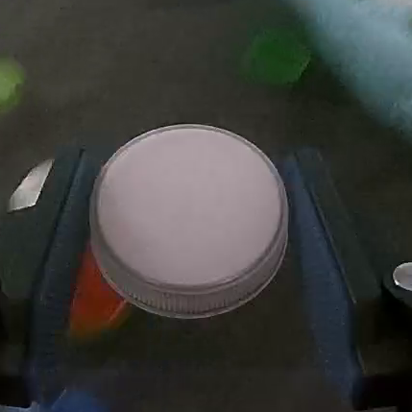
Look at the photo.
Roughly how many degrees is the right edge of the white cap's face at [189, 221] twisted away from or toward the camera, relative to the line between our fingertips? 4° toward
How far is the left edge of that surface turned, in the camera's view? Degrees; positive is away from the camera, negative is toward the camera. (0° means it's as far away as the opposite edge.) 3
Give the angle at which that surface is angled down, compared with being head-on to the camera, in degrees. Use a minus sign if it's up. -26
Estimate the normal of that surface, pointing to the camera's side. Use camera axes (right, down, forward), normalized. x=-0.03, y=-0.46, z=-0.89
